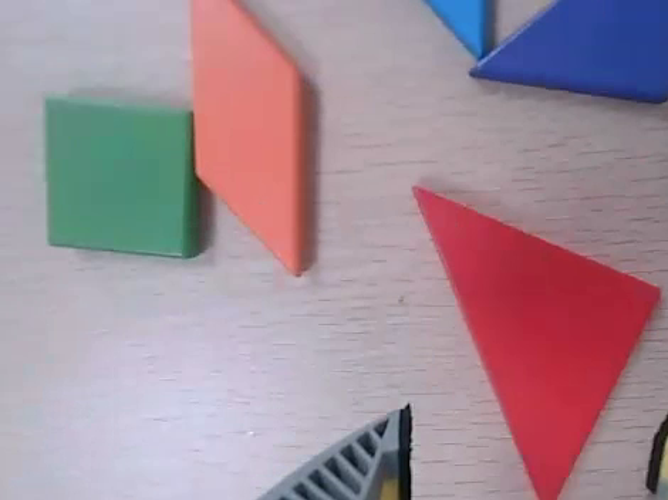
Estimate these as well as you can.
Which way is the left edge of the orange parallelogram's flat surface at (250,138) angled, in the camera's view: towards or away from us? Away
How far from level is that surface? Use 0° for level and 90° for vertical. 4°
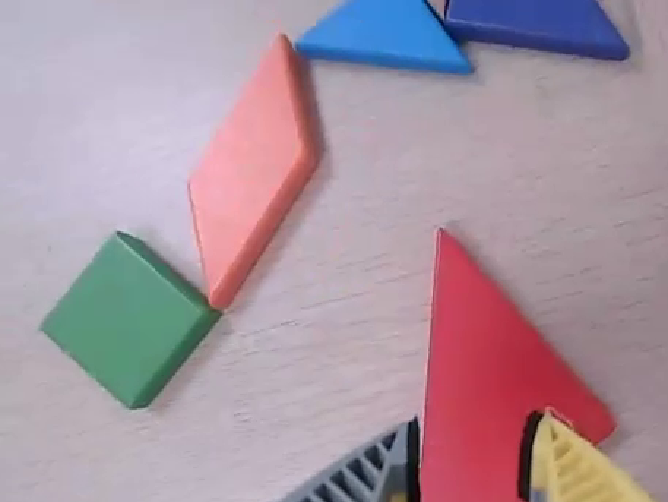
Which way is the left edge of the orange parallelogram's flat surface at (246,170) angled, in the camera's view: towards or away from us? Away
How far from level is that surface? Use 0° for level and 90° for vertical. 3°
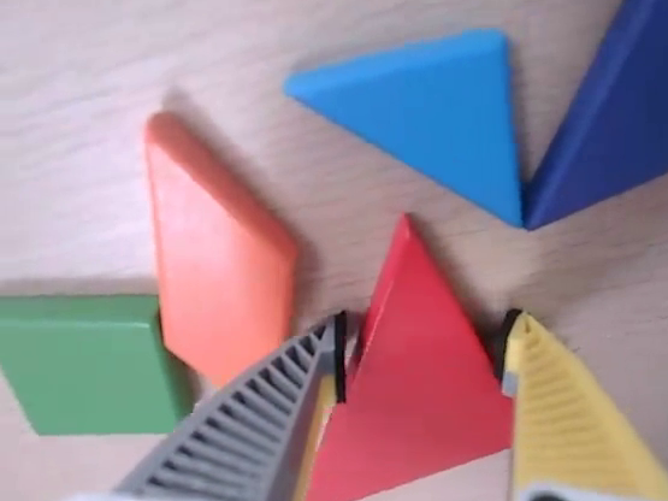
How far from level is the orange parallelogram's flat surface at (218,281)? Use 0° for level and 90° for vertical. 2°
